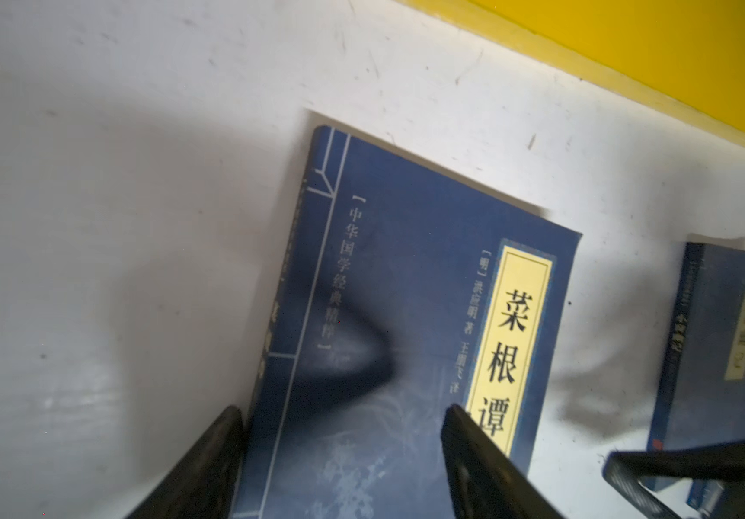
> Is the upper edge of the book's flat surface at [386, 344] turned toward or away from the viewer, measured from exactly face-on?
toward
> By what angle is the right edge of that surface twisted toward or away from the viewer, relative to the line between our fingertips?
21° away
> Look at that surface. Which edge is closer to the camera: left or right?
left
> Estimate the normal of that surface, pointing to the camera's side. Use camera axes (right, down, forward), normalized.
[0.46, 0.12, -0.88]
